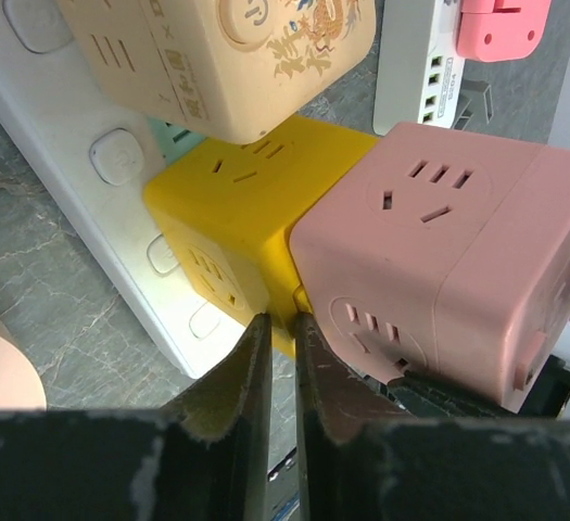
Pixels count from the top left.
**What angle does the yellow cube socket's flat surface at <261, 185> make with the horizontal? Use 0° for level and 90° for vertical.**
88 degrees

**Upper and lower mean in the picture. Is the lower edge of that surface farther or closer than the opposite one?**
Closer

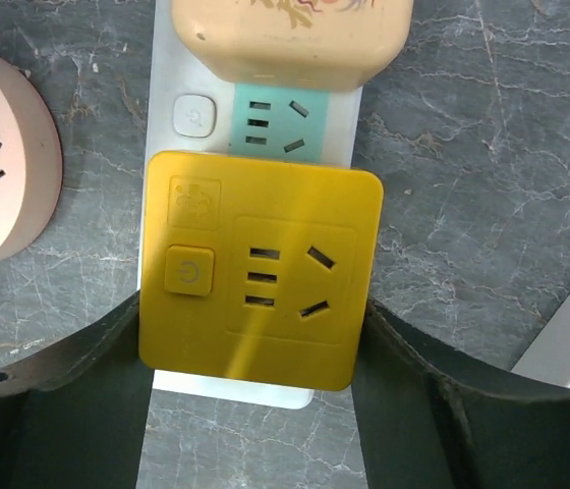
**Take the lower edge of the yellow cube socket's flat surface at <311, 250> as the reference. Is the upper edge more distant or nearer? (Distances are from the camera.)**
Nearer

